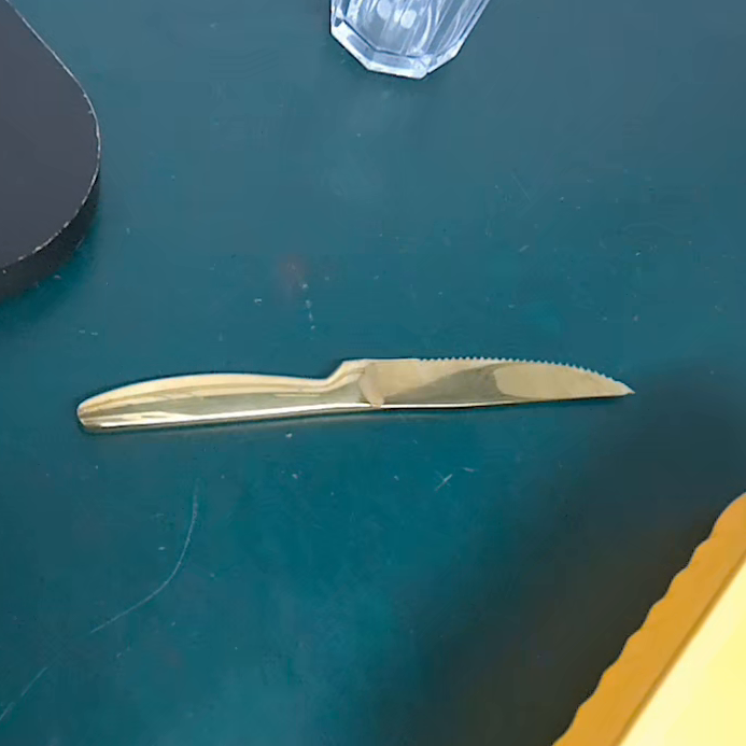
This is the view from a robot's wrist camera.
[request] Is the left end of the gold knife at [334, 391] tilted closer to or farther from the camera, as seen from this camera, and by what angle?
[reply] Closer by 23 degrees
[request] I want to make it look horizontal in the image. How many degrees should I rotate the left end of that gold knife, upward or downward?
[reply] Turn it up by 4 degrees
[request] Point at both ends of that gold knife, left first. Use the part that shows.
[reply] [76, 408] and [631, 372]
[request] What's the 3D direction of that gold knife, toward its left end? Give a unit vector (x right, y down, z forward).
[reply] [-0.92, 0.04, -0.39]
